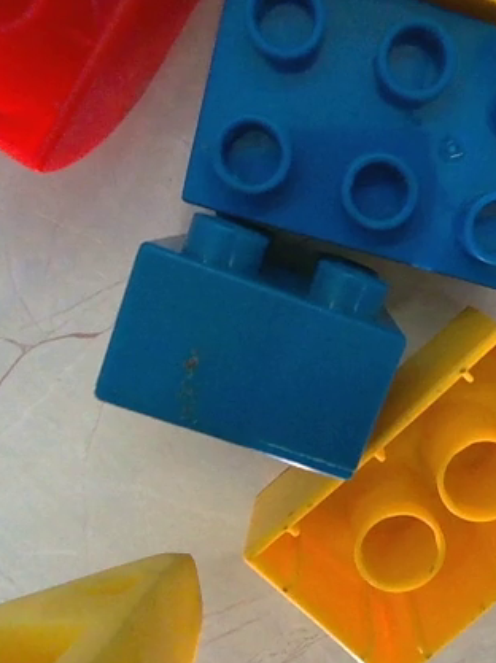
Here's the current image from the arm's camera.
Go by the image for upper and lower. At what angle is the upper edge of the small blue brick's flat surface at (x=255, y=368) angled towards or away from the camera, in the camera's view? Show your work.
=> Normal (right, down, forward): [-0.11, 0.18, -0.98]
Result: Towards the camera by 14°
